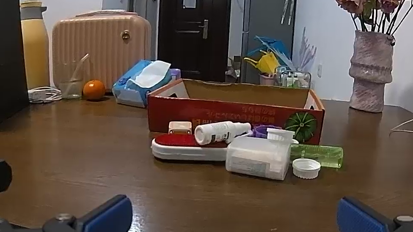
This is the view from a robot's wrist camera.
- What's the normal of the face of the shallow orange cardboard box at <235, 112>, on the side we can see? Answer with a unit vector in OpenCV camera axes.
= x=-0.22, y=0.29, z=-0.93
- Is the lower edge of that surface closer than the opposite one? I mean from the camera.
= No.
